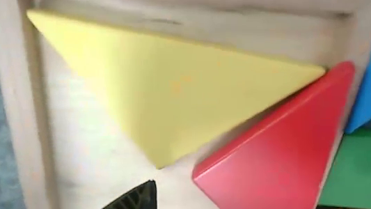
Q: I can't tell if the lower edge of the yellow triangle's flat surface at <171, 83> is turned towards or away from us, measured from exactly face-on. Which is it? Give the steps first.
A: Normal (right, down, forward): x=-0.01, y=0.41, z=-0.91
Result: Away.
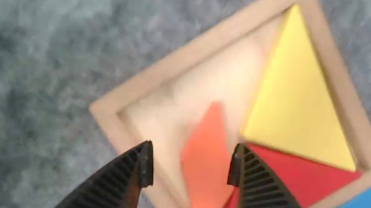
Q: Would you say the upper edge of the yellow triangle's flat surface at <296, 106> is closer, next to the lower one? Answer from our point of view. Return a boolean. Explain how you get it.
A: Normal (right, down, forward): x=0.12, y=0.16, z=-0.98
Result: True
